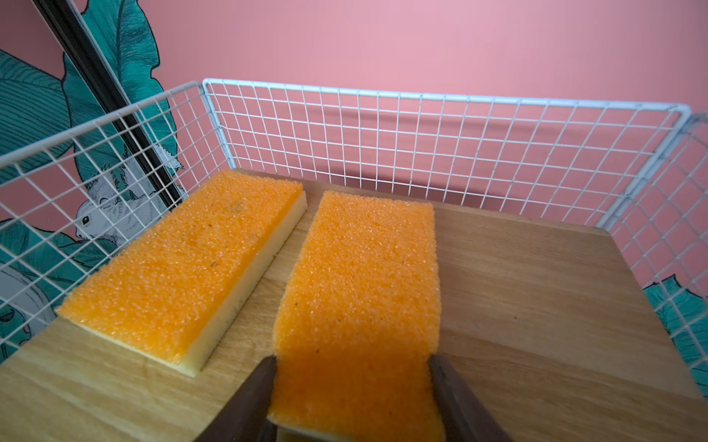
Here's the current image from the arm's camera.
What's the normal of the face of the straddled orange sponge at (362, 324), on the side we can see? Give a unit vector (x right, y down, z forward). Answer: [0.02, -0.75, -0.66]
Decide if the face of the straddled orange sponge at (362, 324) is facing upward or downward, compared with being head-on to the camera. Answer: up
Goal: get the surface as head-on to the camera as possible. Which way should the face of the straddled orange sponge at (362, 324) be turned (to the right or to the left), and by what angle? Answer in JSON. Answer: {"turn": "left", "degrees": 3}
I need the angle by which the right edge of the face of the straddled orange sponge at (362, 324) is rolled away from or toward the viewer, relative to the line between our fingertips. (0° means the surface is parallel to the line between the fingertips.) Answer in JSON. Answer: {"direction": "none", "degrees": 0}
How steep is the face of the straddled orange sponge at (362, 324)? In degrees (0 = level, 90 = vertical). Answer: 2°
